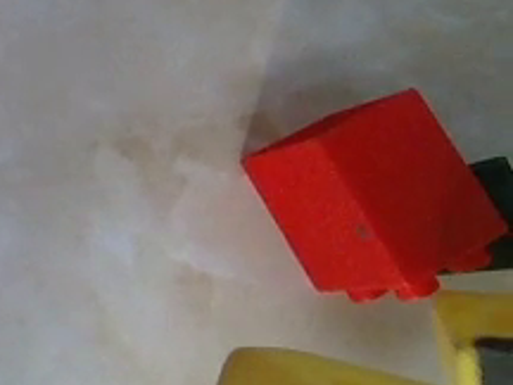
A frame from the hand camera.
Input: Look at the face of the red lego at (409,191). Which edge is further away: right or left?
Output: The right edge.
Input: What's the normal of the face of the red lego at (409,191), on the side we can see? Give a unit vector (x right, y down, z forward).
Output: [0.53, -0.17, -0.83]
